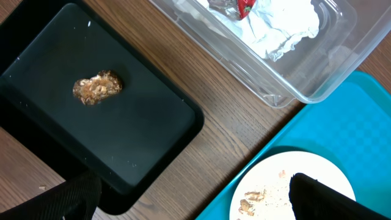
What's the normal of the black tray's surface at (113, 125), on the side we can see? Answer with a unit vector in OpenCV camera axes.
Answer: [0.05, 0.02, -1.00]
